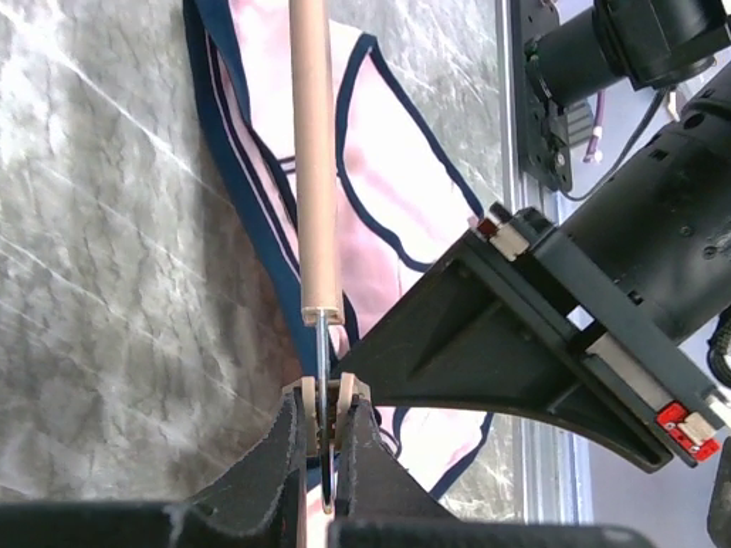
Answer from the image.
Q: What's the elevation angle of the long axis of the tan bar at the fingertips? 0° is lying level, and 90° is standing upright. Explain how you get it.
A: Ends: upper (311, 0); lower (319, 324)
Axis, lower to upper (right, down, forward): (-0.03, -0.99, 0.12)
Up: (0.67, -0.26, -0.70)
Result: 9 deg
